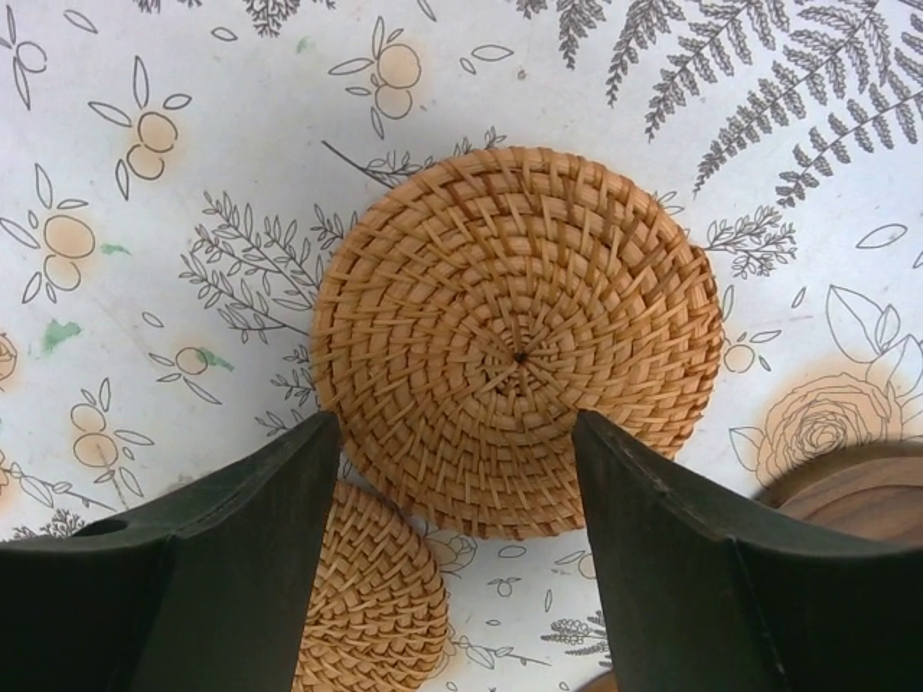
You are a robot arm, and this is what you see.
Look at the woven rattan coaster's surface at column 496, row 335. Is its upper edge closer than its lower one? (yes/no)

yes

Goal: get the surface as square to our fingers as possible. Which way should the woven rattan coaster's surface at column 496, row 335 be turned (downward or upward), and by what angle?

turn it downward by 33 degrees

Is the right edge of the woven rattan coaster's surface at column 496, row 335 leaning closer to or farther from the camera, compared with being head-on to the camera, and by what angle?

farther from the camera by 4 degrees

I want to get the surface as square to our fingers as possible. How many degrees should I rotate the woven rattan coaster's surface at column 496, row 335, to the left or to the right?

0 degrees

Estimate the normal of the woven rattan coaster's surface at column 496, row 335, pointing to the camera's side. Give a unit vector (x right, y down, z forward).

x=0.00, y=0.28, z=-0.96

